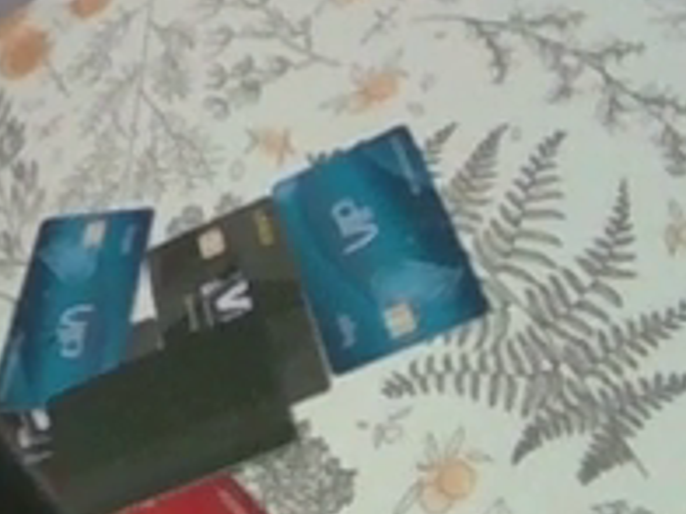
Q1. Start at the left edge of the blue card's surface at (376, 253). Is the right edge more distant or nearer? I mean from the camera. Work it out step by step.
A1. Normal (right, down, forward): [-0.42, -0.55, -0.72]
Result: nearer

